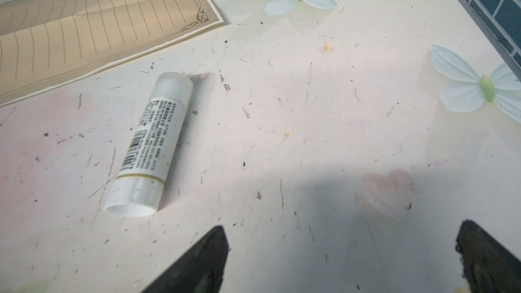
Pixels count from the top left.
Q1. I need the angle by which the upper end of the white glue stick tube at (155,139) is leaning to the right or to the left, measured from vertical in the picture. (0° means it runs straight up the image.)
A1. to the right by 20 deg

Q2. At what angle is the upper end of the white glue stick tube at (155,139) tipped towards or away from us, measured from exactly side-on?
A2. away from us by 28 deg

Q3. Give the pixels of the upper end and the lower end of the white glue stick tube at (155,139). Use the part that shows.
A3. (179,73) and (126,216)

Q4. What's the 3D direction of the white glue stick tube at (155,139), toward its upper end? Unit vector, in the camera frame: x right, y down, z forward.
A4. (0.05, -0.88, 0.47)

